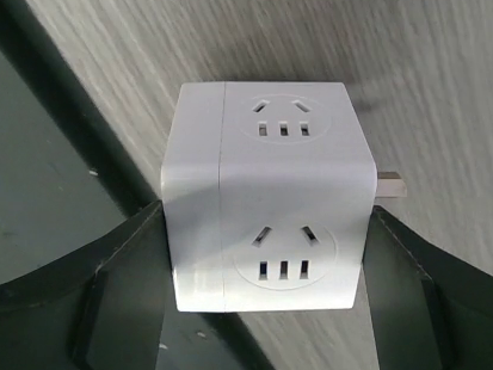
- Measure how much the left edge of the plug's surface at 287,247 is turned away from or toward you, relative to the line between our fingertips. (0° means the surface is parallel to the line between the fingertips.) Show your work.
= Normal (right, down, forward): x=0.02, y=0.56, z=-0.83
Line between the fingertips: x=1.00, y=0.01, z=-0.06
Result: 4° toward.
